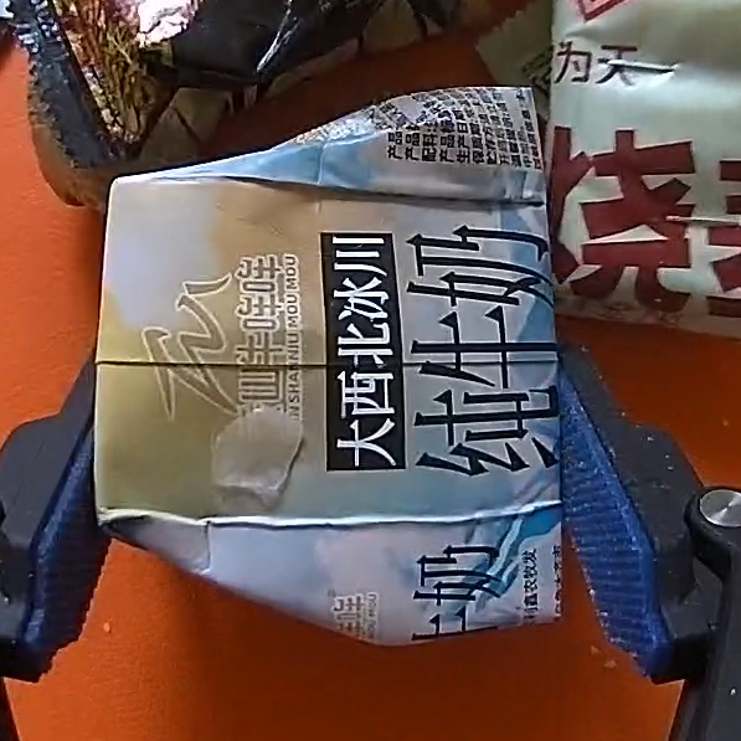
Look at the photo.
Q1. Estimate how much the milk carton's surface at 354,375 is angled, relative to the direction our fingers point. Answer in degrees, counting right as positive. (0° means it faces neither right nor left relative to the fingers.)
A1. 9

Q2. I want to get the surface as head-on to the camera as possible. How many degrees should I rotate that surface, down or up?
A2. Turn it 3° down

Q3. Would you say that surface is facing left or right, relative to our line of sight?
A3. Right

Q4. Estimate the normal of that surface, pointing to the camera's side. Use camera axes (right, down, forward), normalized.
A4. [0.18, -0.05, -0.98]

